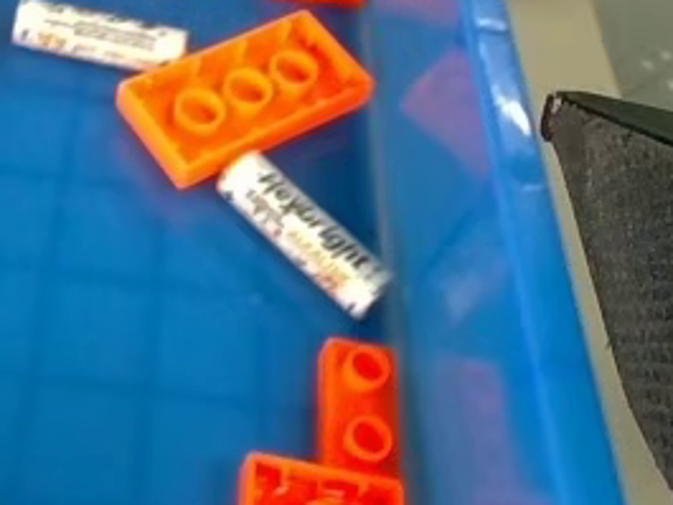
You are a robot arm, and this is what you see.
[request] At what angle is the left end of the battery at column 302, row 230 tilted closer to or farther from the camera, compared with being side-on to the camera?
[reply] Farther by 13°.
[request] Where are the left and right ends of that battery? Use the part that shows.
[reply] column 233, row 162 and column 375, row 301
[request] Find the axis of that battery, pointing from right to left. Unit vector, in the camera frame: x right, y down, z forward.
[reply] [-0.70, -0.68, 0.20]
